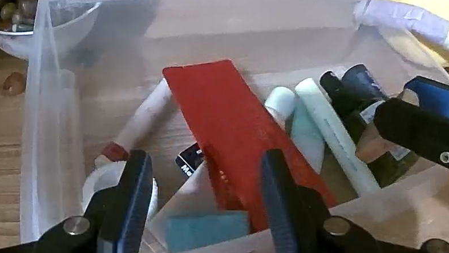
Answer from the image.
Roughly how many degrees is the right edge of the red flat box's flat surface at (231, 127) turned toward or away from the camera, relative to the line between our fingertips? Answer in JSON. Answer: {"direction": "away", "degrees": 6}
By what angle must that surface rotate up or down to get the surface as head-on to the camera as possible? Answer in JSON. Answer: {"turn": "down", "degrees": 41}
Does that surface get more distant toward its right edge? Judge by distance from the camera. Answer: yes
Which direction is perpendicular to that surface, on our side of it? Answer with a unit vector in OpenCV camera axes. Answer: [0.16, -0.65, -0.74]
